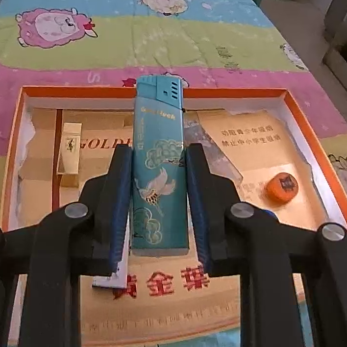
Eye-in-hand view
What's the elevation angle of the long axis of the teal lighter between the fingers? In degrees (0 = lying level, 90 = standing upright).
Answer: 13 degrees
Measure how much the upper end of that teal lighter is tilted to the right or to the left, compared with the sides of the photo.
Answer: left by 2 degrees
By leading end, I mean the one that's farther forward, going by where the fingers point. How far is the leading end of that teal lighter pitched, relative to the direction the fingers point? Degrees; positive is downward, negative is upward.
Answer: -38
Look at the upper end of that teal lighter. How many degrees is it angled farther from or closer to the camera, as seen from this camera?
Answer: farther by 21 degrees
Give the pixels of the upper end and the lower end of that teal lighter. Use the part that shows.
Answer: (155,75) and (160,256)
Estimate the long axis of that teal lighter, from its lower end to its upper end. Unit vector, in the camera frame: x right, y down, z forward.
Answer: [-0.05, -0.95, 0.30]
